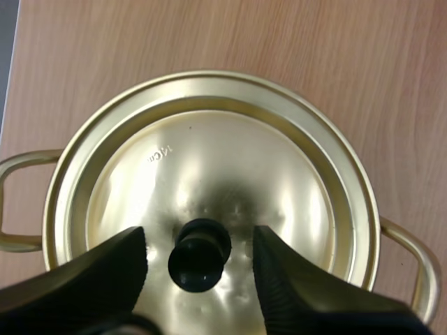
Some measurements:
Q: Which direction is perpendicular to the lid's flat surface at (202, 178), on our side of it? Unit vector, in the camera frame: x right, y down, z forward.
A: x=-0.01, y=-0.02, z=-1.00
